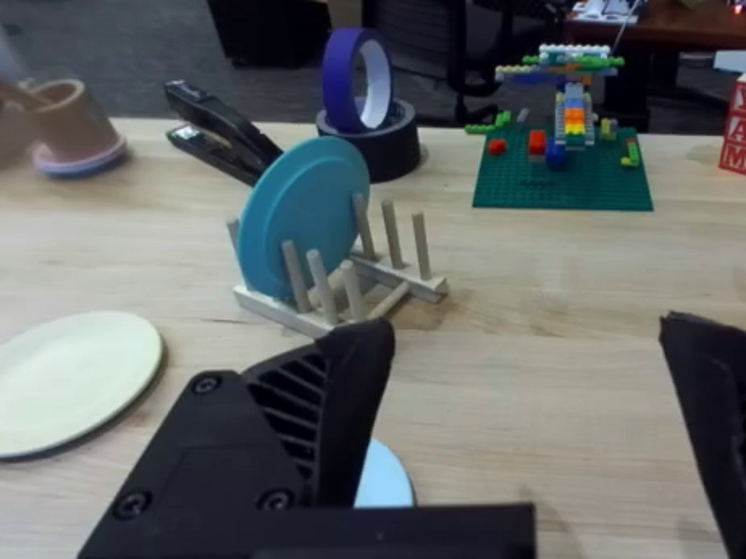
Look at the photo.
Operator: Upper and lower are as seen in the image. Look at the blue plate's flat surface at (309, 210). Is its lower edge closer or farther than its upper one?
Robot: farther
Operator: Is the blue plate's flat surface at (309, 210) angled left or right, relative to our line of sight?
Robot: right
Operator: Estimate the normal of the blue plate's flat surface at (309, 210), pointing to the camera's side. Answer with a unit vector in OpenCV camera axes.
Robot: [0.74, 0.42, -0.52]
